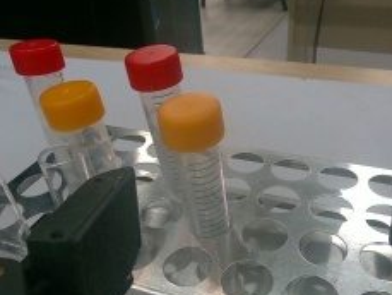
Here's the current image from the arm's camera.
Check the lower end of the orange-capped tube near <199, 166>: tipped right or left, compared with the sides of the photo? right
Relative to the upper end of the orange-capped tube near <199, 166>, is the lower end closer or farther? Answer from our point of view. farther
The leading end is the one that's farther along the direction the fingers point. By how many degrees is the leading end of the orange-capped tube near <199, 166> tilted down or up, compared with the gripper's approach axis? 64 deg down
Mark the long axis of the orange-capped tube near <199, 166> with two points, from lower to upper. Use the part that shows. <211, 237> and <186, 93>
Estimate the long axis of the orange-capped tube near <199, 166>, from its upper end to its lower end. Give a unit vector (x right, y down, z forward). (0.14, 0.80, 0.59)
